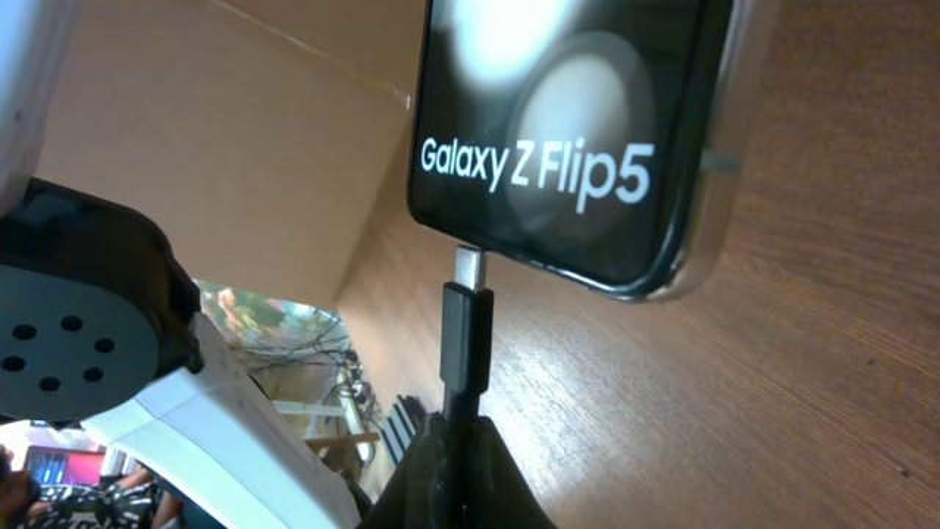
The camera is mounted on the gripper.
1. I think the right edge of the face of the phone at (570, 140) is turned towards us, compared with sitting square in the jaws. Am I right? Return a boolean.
true
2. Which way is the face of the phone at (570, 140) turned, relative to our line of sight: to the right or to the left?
left
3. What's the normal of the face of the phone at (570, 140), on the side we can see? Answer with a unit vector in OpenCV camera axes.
x=-0.78, y=0.01, z=-0.63
